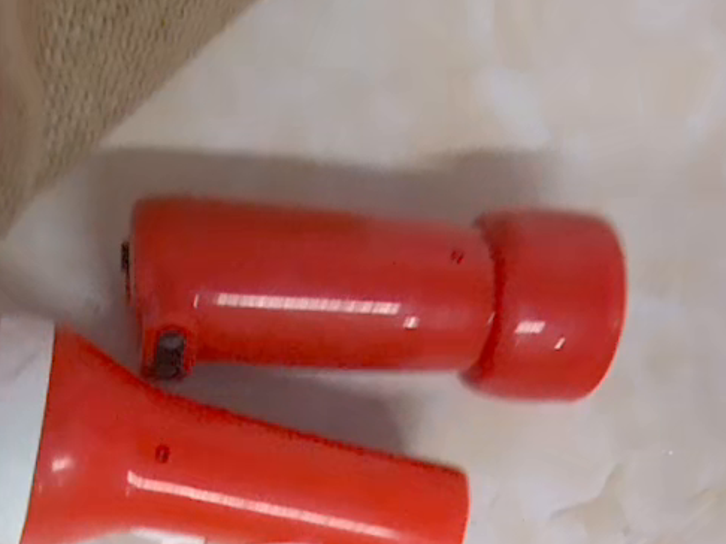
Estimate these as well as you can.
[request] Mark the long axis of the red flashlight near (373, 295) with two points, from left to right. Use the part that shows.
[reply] (127, 278) and (624, 313)
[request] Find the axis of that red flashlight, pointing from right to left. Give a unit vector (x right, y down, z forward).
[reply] [-0.96, -0.07, -0.26]
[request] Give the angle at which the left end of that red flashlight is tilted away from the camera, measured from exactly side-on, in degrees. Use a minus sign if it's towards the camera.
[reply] -17
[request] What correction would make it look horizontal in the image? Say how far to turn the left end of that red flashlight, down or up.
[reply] Turn it 4° down
